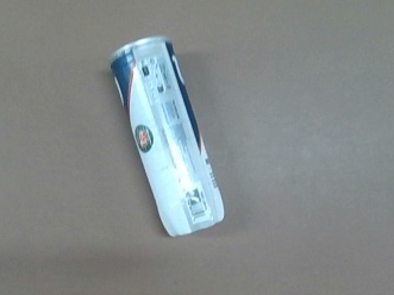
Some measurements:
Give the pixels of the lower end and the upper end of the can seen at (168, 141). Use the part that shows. (196, 231) and (137, 40)
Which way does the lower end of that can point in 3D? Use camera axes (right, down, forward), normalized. x=0.30, y=0.95, z=-0.10
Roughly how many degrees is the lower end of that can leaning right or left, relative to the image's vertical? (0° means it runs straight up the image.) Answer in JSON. {"direction": "right", "degrees": 17}
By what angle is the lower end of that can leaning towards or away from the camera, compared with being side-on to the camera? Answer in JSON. {"direction": "towards", "degrees": 8}
